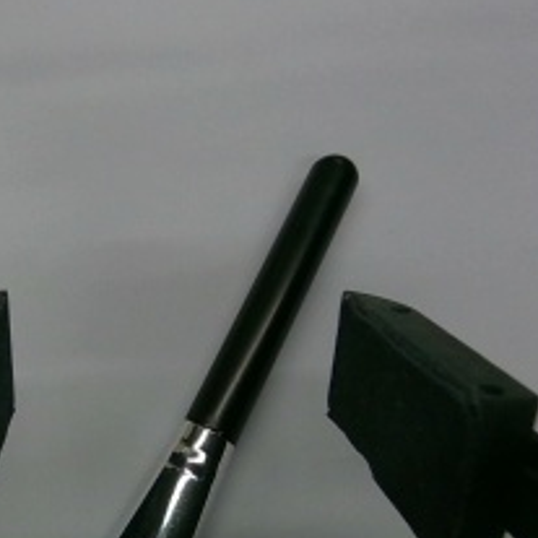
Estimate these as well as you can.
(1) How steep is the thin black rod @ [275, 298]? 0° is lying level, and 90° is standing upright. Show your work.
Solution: Ends: lower [208, 430]; upper [344, 158]
Axis, upper to lower (right, down, forward): [-0.40, 0.82, -0.40]
Up: [0.16, -0.38, -0.91]
Result: 1°
